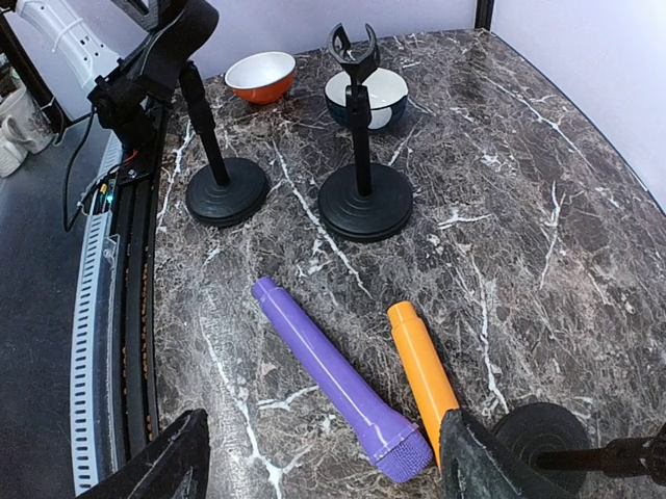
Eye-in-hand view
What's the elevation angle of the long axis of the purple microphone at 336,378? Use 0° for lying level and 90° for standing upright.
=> 6°.
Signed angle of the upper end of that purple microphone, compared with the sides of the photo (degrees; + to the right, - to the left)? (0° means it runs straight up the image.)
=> -40
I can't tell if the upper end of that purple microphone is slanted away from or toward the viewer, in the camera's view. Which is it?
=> Away.
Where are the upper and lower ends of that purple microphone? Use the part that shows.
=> 258,280 and 418,473
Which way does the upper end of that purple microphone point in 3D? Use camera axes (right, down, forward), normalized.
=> x=-0.60, y=-0.59, z=0.54
